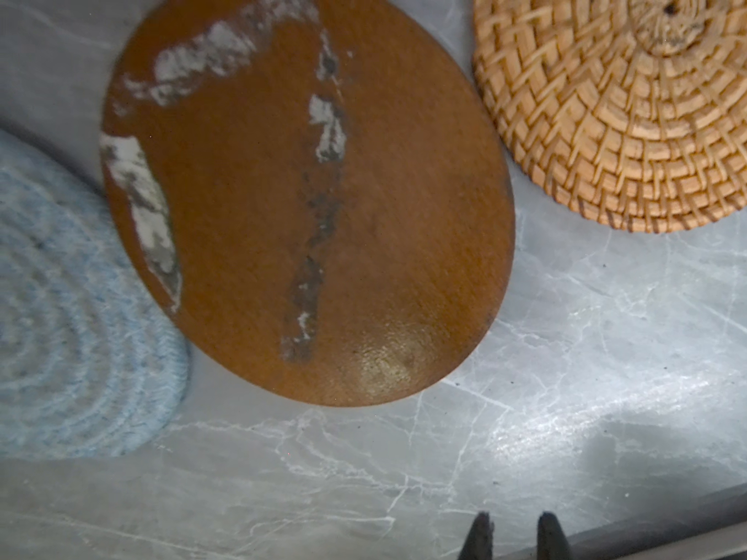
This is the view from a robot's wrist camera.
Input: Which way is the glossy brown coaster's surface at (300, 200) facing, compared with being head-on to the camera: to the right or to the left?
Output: Left.
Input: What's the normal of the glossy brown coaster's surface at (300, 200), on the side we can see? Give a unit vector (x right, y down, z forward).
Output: x=-0.29, y=0.27, z=-0.92
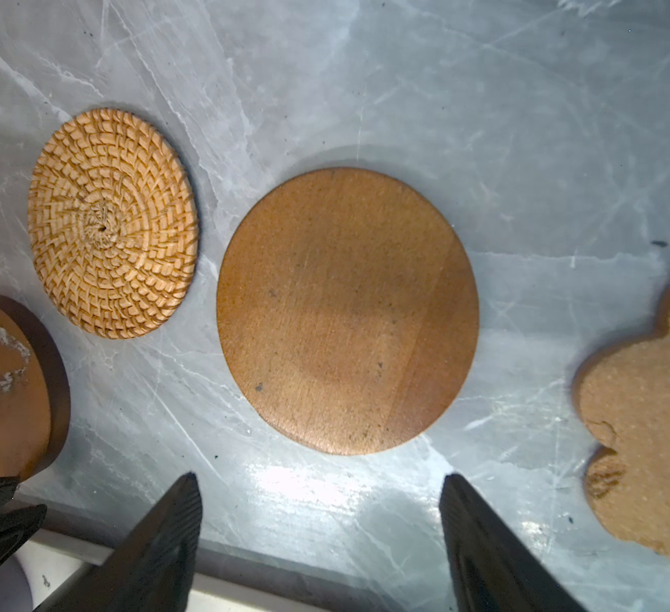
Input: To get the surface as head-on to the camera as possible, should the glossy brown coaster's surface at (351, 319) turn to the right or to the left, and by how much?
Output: Turn it 12 degrees right.
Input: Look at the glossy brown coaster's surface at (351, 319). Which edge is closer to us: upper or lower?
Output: Upper.
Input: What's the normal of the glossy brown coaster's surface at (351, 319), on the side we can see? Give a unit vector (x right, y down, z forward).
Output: x=-0.25, y=0.15, z=-0.96
